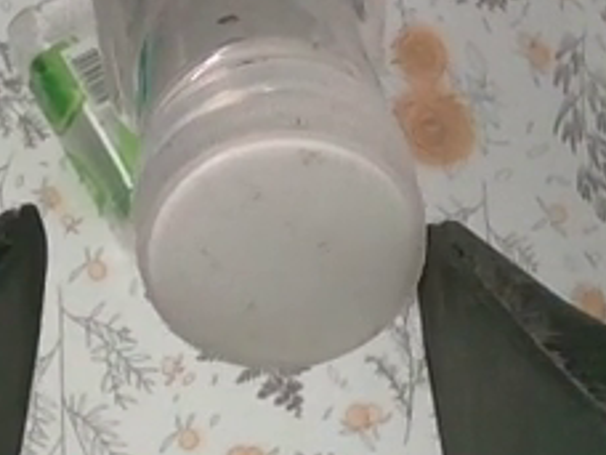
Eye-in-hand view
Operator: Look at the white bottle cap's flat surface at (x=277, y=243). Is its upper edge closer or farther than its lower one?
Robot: Closer.
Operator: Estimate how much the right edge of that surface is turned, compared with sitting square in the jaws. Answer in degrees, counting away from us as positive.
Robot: 3
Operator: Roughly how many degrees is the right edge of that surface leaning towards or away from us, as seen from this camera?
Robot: Away by 5°.
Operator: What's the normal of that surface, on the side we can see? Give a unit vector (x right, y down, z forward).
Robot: [0.09, 0.49, -0.87]
